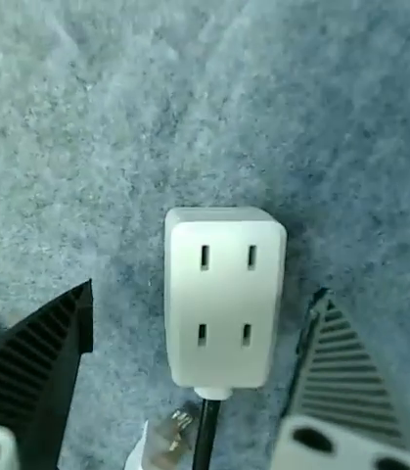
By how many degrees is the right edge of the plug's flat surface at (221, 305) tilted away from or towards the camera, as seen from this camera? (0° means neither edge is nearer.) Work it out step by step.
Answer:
Normal (right, down, forward): [0.11, 0.34, -0.93]
Result: 9° away
